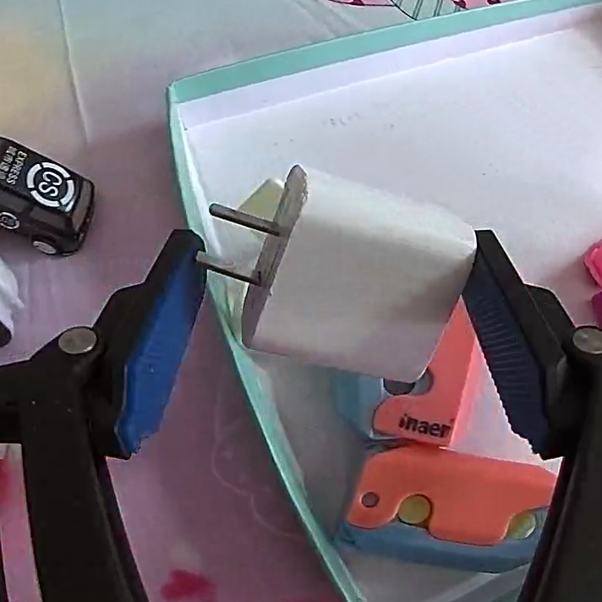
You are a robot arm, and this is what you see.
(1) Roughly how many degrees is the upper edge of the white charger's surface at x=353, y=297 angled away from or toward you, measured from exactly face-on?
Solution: Toward by 31 degrees
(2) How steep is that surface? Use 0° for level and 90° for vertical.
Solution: 50 degrees
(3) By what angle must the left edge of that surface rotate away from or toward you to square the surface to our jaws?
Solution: Turn it away from me by 2 degrees
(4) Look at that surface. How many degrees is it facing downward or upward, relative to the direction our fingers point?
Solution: Up by 5 degrees
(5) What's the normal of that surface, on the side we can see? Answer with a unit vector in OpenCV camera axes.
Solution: x=-0.01, y=0.52, z=-0.85
